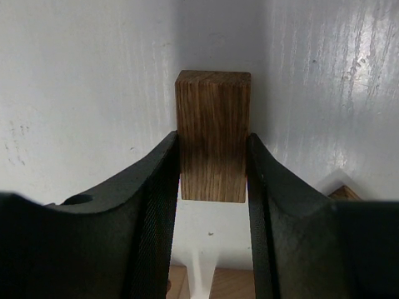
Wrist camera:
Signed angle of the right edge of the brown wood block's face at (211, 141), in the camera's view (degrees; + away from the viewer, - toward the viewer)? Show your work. Normal (right, down, forward): (-0.15, 0.51, -0.85)
Result: -8
